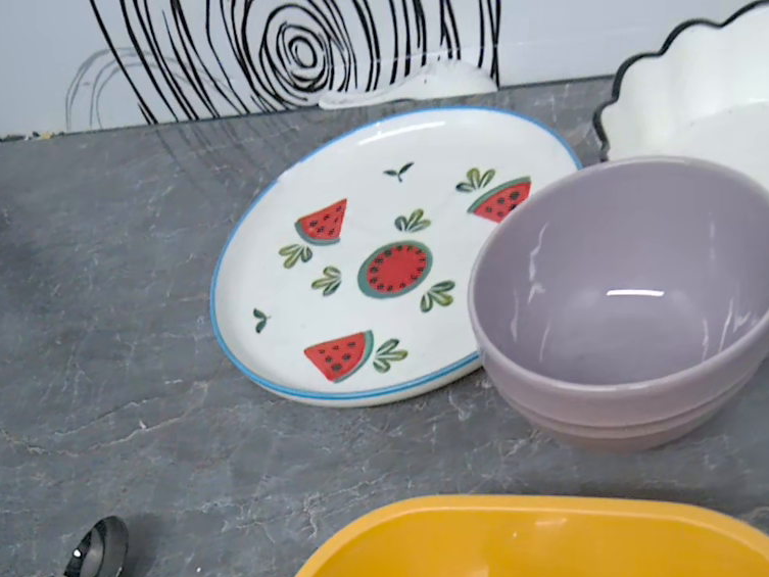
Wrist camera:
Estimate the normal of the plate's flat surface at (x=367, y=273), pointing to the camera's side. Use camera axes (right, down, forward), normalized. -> [-0.29, -0.75, -0.60]
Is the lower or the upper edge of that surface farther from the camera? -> upper
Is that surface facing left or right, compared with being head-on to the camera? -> left
